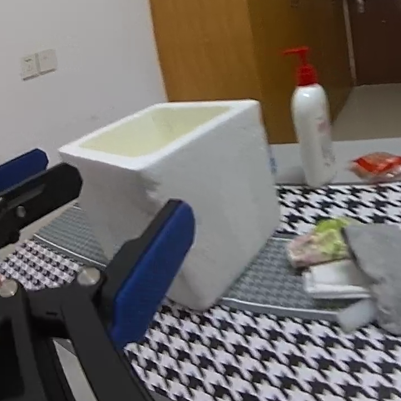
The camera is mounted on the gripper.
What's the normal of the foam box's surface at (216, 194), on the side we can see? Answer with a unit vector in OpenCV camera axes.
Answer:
(0.72, 0.13, -0.69)
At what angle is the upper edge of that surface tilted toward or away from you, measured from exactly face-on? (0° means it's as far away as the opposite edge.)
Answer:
10 deg toward
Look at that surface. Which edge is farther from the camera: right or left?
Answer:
right
